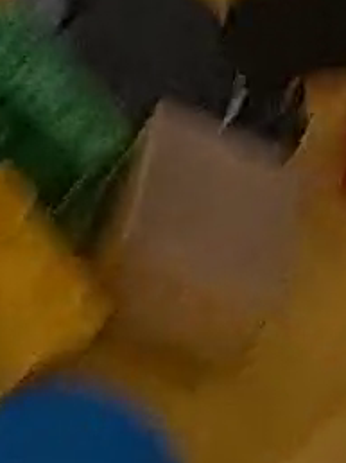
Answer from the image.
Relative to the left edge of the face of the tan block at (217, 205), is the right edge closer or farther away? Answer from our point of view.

farther away

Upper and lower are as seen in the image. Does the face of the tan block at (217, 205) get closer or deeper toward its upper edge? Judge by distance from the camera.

deeper

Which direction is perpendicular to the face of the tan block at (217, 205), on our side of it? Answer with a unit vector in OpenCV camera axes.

x=0.39, y=-0.47, z=-0.79

